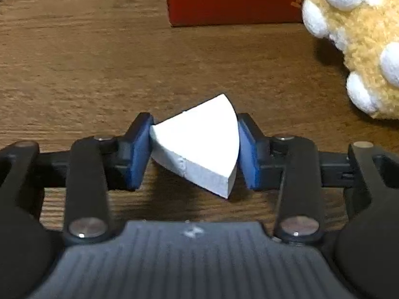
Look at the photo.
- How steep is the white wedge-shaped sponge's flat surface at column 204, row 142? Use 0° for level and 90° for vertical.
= 3°
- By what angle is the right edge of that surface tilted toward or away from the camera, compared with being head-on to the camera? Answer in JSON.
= {"direction": "away", "degrees": 4}
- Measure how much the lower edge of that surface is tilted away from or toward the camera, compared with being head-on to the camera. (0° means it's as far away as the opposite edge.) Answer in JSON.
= {"direction": "toward", "degrees": 37}
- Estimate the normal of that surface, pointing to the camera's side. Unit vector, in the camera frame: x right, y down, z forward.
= [0.04, -0.58, -0.81]
